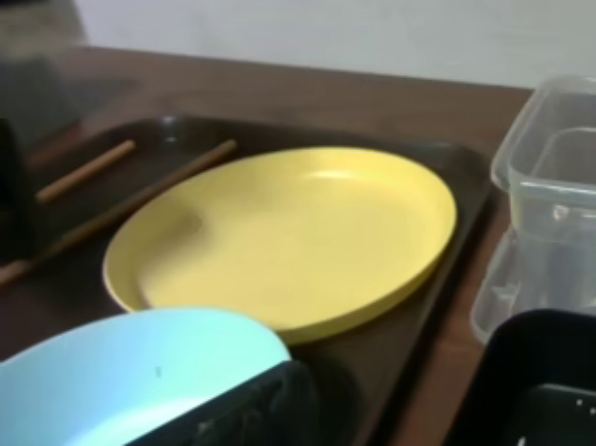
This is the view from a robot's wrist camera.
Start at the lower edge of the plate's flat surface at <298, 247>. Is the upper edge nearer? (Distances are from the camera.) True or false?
false

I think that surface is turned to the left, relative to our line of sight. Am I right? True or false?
true

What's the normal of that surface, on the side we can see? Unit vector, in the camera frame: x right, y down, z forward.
[-0.20, -0.81, -0.55]

